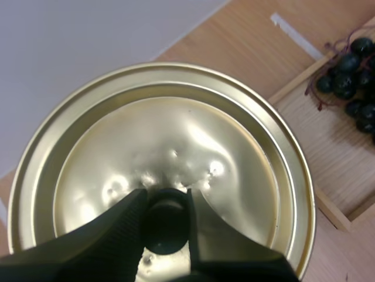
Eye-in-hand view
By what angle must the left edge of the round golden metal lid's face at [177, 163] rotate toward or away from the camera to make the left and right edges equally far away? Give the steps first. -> Normal (right, down, forward): x=-0.01, y=-0.03, z=-1.00
Result: turn it toward the camera by 3 degrees
